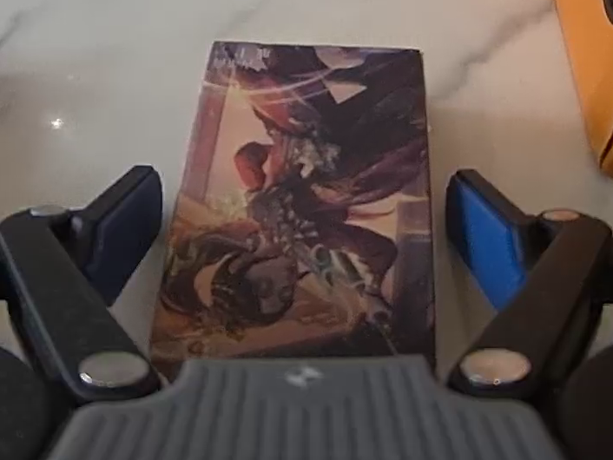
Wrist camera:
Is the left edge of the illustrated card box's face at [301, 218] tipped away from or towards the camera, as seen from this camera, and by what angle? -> 1 degree away from the camera.
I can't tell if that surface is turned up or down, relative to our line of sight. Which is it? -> Up.
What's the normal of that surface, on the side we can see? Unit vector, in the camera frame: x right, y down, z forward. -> (-0.01, -0.46, -0.89)
